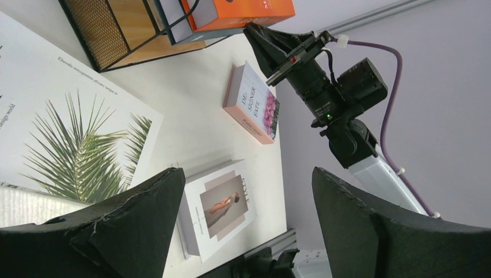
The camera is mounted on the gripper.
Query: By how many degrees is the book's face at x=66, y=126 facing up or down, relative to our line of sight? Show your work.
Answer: Normal (right, down, forward): (0.83, -0.12, -0.54)
Result: up by 10 degrees
